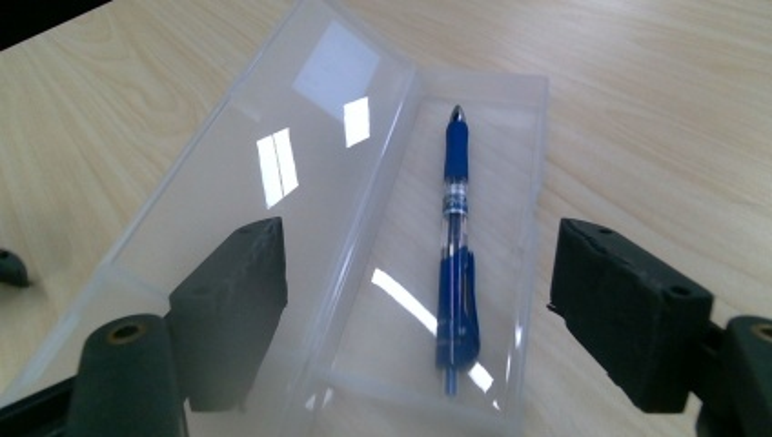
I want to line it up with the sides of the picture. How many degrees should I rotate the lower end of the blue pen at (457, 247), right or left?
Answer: Turn it left by 1 degree
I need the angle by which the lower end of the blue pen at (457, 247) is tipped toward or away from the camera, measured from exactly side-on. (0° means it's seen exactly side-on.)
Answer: Toward the camera by 32 degrees
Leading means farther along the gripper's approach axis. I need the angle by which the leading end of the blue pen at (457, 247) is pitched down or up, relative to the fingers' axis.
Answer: Up by 40 degrees
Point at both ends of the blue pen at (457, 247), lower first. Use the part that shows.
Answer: (459, 394) and (454, 106)
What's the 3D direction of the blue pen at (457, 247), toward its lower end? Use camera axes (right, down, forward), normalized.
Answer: x=-0.08, y=0.85, z=-0.52
